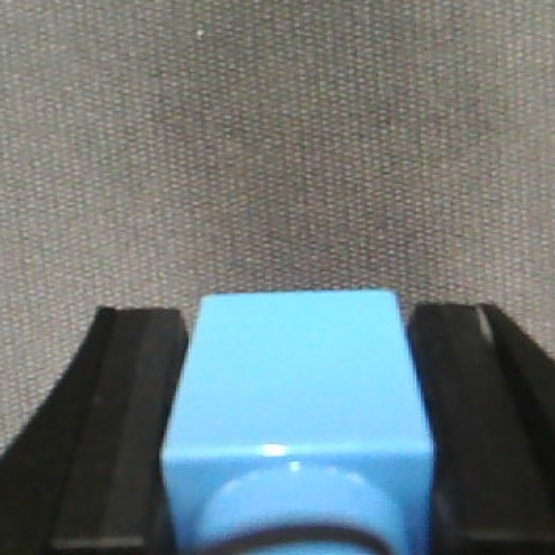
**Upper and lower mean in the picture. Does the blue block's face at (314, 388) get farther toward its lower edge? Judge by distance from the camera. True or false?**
False

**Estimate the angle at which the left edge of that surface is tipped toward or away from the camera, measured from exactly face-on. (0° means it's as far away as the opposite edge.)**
Away by 2°

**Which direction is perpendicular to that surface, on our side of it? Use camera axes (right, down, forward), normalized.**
(-0.04, -0.88, -0.47)

